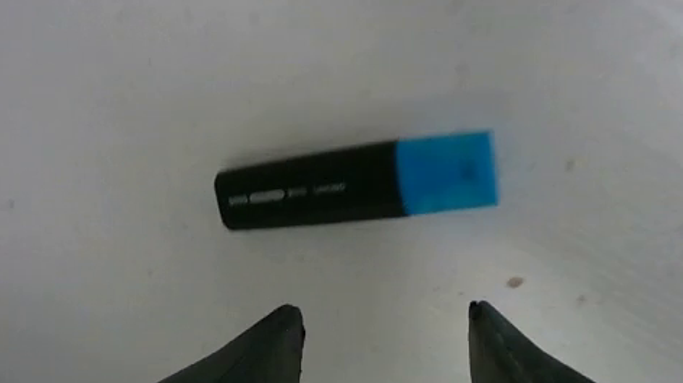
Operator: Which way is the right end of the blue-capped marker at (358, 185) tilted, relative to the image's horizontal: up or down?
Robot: Up.
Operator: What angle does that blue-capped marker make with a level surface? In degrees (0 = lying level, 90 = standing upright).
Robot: 2°.
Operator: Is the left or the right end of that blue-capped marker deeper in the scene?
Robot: Left.
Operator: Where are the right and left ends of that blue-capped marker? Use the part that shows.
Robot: (495, 165) and (218, 205)
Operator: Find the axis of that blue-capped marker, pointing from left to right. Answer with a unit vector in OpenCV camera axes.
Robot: (0.92, -0.14, -0.37)
